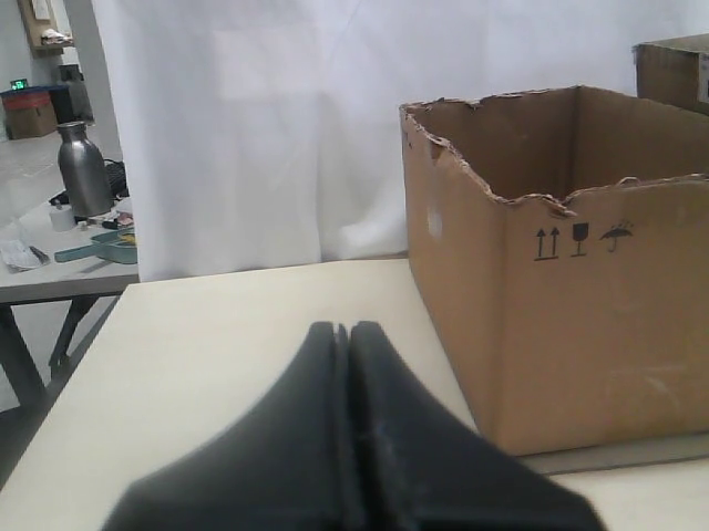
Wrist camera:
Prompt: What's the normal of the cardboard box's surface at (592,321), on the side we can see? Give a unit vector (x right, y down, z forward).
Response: (0.04, 0.50, -0.86)

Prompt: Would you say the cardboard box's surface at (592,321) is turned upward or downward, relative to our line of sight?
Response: downward

